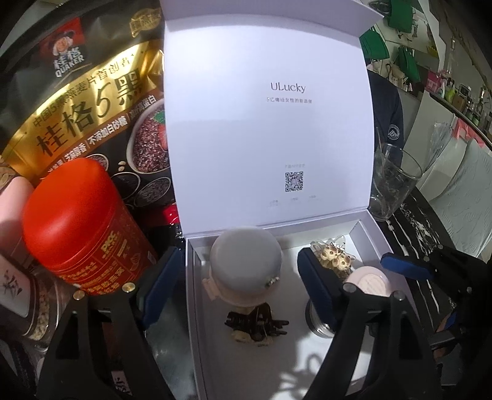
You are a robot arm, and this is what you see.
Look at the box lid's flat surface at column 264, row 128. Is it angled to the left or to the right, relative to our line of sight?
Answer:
to the right
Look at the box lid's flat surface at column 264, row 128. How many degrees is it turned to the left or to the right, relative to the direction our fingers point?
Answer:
7 degrees to the right
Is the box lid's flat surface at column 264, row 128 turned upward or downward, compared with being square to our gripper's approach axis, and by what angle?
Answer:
2 degrees downward
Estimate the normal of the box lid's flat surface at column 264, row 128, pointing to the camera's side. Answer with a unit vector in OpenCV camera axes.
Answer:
(0.16, 0.31, -0.94)
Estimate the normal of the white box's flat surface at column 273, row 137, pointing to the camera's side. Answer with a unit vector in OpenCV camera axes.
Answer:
(0.16, 0.31, -0.94)
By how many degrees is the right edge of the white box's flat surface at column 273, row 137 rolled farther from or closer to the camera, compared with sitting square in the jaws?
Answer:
7 degrees farther from the camera
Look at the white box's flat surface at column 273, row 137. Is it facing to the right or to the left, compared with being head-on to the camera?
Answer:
to the right
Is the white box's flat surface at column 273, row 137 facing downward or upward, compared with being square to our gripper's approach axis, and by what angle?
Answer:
2 degrees downward
